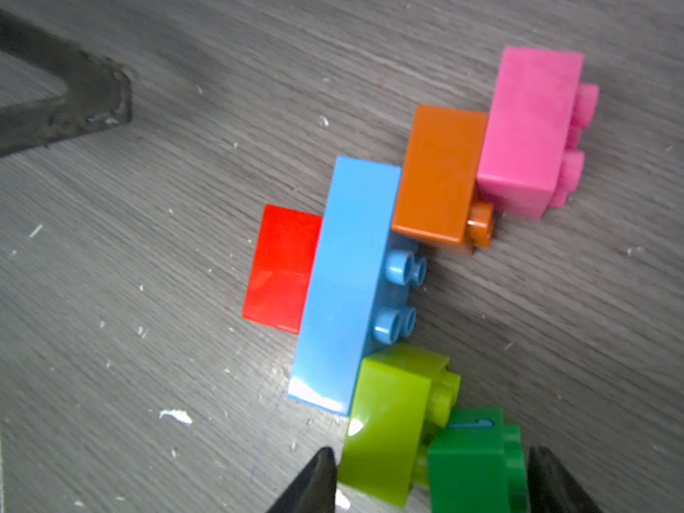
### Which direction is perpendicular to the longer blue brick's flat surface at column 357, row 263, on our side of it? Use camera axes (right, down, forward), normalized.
x=-0.45, y=-0.17, z=-0.88

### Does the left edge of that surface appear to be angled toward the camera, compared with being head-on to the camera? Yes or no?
No.

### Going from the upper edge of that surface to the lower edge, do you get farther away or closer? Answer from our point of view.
Closer.

